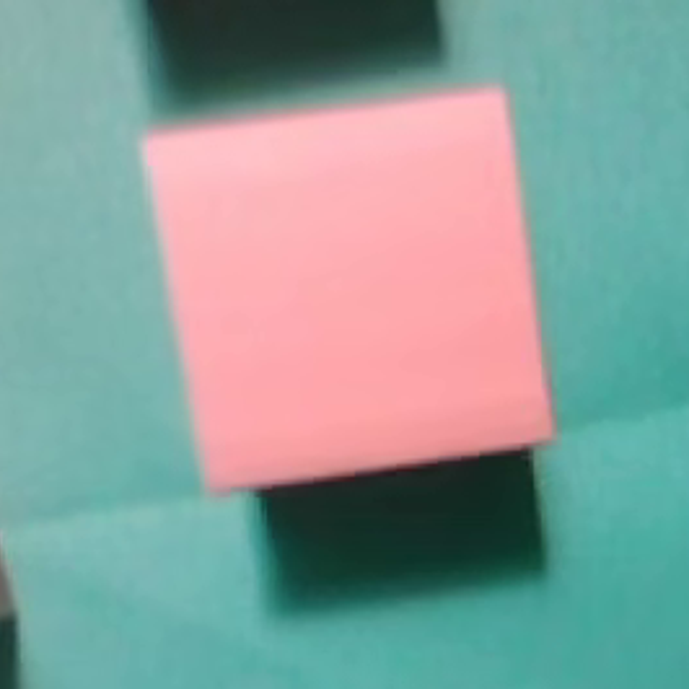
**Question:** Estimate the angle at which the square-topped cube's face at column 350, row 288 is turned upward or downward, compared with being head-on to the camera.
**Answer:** 6° up

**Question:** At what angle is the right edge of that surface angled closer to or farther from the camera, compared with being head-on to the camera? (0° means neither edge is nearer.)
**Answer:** 5° closer

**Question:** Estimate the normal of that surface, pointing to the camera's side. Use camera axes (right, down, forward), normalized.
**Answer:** (-0.09, -0.06, -0.99)

